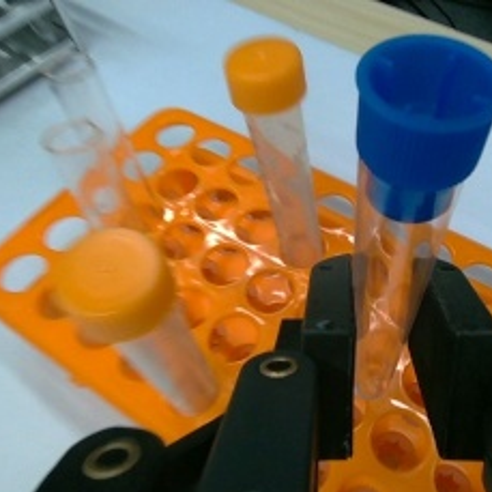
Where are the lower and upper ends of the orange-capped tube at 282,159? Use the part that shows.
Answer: 307,267 and 253,39
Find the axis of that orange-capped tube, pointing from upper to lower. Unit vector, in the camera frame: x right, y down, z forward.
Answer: (0.23, 0.57, 0.79)
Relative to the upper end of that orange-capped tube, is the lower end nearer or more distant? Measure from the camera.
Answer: more distant
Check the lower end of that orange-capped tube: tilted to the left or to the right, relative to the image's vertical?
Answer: right
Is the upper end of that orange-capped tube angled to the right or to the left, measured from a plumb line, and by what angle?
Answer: left by 3°
